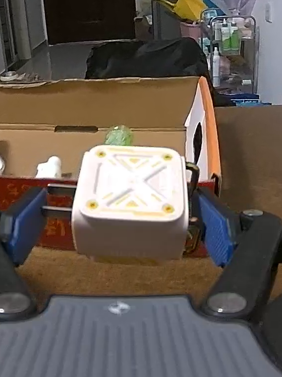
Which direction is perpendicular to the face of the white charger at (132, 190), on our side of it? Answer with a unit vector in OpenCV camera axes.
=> (0.04, -0.66, -0.75)
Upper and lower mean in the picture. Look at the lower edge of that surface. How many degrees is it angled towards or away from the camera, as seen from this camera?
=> 41 degrees towards
